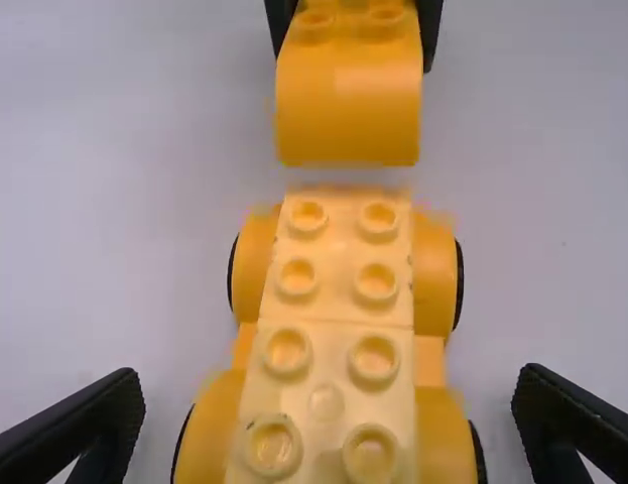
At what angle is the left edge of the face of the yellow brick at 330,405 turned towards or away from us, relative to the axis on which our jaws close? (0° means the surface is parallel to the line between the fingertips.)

3° away from us

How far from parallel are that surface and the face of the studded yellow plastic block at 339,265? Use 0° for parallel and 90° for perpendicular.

1°

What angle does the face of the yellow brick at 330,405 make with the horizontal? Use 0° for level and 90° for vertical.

1°

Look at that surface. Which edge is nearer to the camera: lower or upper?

The lower edge

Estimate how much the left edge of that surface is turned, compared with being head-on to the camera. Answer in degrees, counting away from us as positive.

3

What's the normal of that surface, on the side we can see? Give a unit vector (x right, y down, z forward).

[-0.09, -0.57, -0.82]

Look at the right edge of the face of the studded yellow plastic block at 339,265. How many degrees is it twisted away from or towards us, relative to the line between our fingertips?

3° towards us

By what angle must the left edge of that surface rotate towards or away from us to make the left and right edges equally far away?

Turn it 3° towards us

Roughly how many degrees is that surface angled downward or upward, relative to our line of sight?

30° upward

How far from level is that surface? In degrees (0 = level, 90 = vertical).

2°

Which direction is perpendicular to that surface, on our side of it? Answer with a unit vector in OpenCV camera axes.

[-0.09, -0.55, -0.83]

